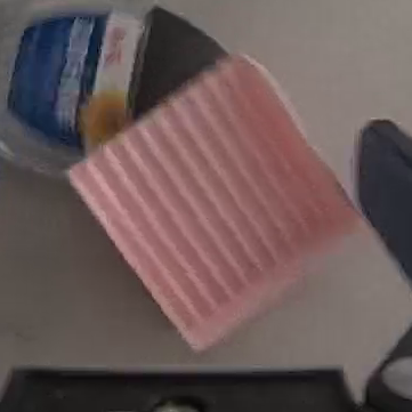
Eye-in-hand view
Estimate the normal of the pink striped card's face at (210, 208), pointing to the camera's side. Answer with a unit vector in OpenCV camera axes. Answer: (0.12, 0.00, -0.99)
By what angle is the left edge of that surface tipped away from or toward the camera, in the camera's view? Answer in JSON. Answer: {"direction": "toward", "degrees": 7}
